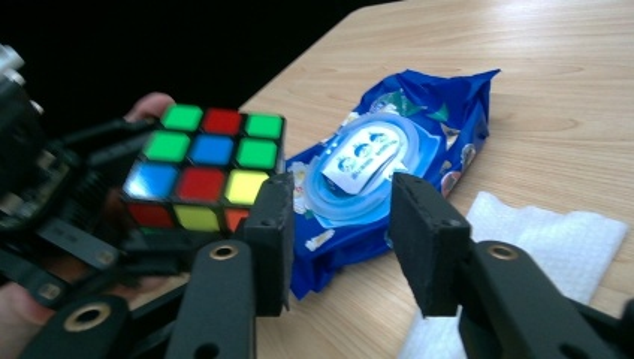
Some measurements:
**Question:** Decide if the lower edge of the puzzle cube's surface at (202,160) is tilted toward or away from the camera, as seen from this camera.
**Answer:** Toward the camera.

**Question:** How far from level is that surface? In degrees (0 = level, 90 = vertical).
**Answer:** 32 degrees.

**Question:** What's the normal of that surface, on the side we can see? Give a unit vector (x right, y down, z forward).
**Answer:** x=0.08, y=-0.61, z=-0.79

